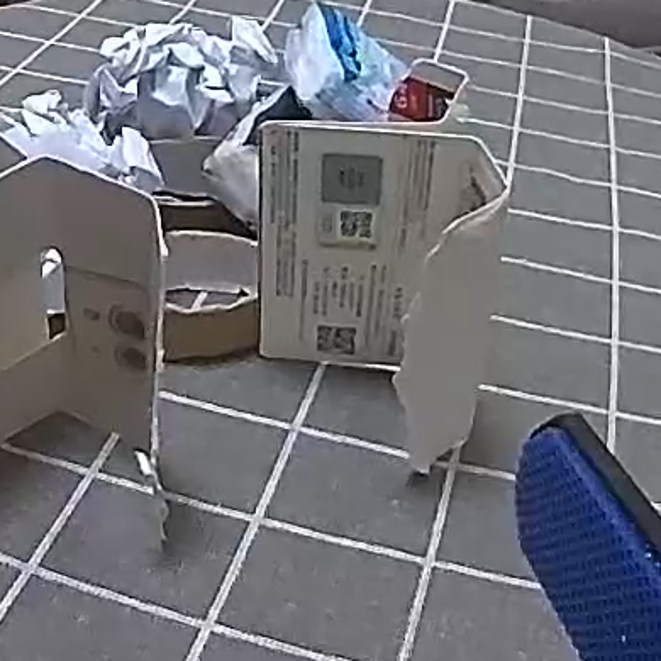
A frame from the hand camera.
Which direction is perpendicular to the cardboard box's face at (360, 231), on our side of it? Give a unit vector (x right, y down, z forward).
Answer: [-0.07, 0.67, -0.74]
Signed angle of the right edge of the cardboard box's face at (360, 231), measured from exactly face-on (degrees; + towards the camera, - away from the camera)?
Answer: 3
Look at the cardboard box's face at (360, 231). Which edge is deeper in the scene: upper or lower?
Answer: Lower
